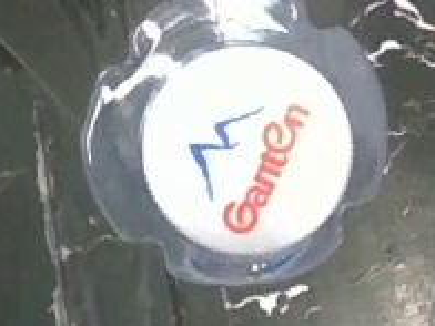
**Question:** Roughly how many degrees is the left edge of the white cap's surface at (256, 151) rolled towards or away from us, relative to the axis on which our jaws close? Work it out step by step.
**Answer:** Normal (right, down, forward): x=-0.03, y=0.11, z=-0.99
Line between the fingertips: x=1.00, y=-0.01, z=-0.02
Result: Away by 1 deg

